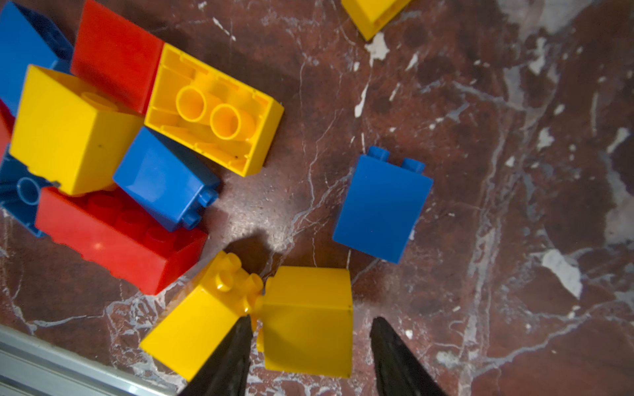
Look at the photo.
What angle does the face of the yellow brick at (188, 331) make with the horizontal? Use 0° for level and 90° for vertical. 1°
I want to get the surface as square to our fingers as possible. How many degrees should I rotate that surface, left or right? turn it right by 9°
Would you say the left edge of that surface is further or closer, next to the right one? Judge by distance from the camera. further
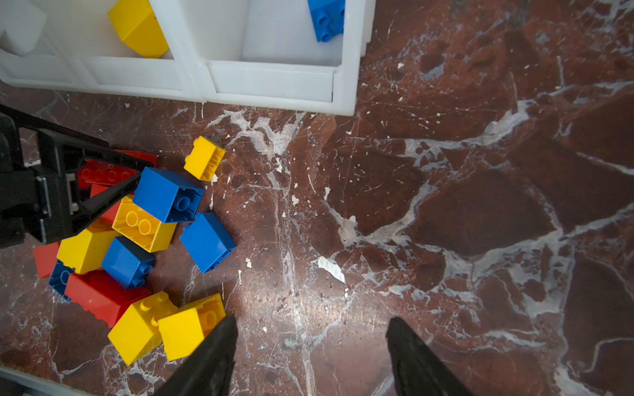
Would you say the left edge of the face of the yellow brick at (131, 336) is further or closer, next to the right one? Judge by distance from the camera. further
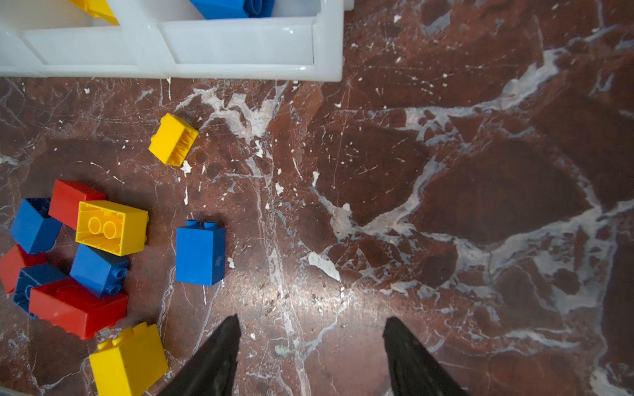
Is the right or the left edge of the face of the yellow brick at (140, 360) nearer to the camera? left
